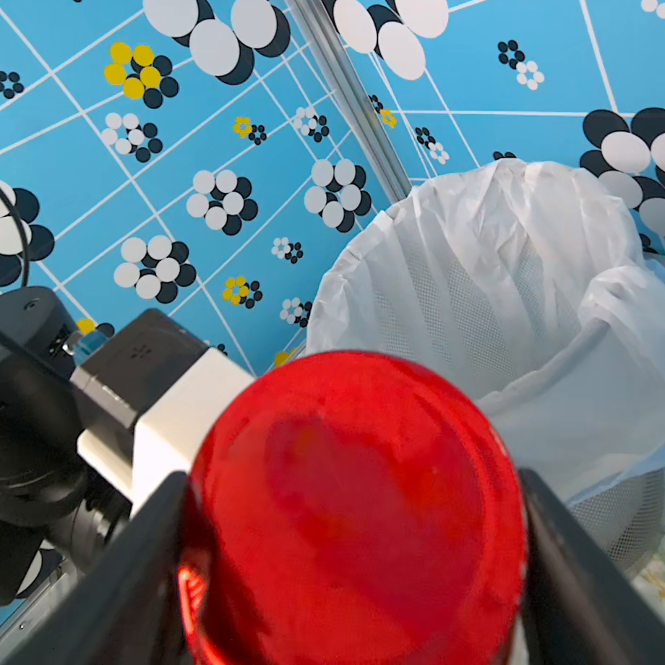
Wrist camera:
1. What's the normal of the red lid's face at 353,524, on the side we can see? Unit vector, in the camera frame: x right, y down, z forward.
x=-0.09, y=-0.40, z=-0.91
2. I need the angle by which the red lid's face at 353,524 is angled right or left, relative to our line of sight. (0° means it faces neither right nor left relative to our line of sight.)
Left by 3°.
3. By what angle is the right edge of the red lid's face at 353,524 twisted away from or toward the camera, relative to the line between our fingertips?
Toward the camera by 5°.
